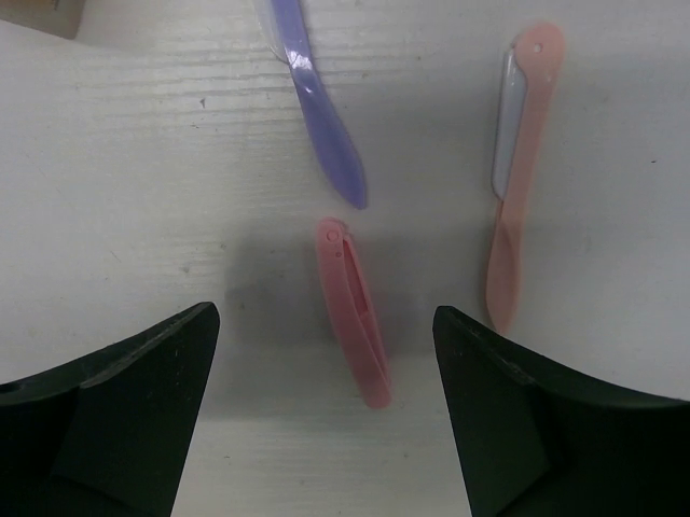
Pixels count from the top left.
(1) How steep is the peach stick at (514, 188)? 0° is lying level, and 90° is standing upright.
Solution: 0°.
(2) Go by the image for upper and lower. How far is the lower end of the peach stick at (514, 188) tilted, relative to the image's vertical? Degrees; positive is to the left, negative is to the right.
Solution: 8
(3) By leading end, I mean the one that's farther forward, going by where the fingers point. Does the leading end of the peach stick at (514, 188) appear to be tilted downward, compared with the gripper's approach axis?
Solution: Nope.
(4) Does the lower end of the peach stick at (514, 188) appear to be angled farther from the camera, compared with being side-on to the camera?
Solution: Yep.
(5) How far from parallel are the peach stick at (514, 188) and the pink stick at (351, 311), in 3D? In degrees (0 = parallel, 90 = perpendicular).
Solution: 14°.
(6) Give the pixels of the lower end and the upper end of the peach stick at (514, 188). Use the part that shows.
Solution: (494, 333) and (536, 22)
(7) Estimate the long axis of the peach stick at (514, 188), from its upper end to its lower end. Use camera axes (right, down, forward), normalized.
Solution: [0.00, 0.95, 0.33]
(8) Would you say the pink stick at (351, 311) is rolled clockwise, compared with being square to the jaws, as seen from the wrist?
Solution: Nope.
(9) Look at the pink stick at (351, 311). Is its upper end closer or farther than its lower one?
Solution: Closer.
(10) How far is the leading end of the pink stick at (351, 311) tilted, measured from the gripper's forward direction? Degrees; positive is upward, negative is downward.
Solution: 59
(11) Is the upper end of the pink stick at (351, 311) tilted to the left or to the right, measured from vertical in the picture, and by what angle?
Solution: 15° to the left.
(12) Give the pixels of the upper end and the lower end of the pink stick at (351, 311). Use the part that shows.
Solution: (326, 218) and (378, 409)
